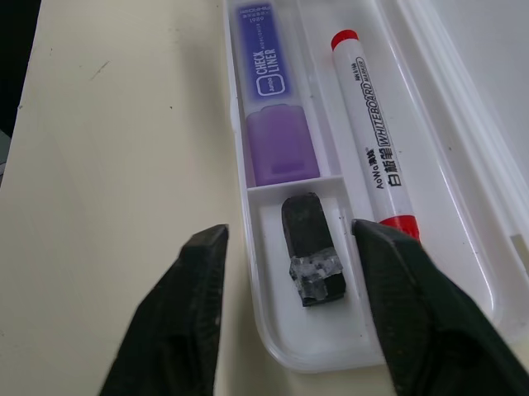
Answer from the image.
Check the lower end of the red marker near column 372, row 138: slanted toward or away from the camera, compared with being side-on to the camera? toward the camera
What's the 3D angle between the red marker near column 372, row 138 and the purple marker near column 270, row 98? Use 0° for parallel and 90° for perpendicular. 2°
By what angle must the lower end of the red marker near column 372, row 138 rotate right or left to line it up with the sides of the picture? turn it 16° left
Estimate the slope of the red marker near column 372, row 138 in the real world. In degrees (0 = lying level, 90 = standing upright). 2°
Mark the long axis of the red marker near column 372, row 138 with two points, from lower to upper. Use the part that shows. column 402, row 242 and column 341, row 31
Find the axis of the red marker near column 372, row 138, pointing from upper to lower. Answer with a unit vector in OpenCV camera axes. [0.11, 0.92, -0.39]
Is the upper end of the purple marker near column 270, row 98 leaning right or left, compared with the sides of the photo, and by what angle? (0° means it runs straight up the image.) 10° left
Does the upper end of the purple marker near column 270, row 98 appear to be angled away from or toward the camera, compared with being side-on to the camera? away from the camera
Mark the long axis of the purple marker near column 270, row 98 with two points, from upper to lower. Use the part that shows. column 252, row 0 and column 286, row 183
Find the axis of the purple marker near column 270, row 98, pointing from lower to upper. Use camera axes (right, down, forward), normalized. [-0.14, -0.92, 0.37]
